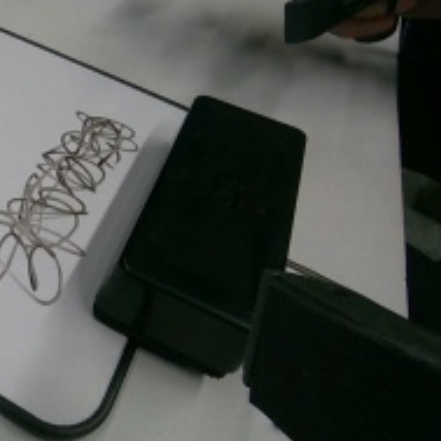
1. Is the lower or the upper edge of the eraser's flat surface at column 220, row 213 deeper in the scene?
upper
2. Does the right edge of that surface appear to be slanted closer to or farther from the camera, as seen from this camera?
farther
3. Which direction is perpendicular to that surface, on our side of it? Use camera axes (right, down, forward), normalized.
x=0.44, y=-0.68, z=-0.59
